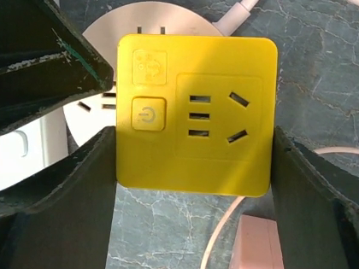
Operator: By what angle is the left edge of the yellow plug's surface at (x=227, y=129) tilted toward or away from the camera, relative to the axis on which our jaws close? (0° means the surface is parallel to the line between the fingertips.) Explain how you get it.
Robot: Normal (right, down, forward): x=-0.11, y=0.19, z=-0.98
Line between the fingertips: x=1.00, y=0.00, z=-0.05
Result: Away from the camera by 3 degrees
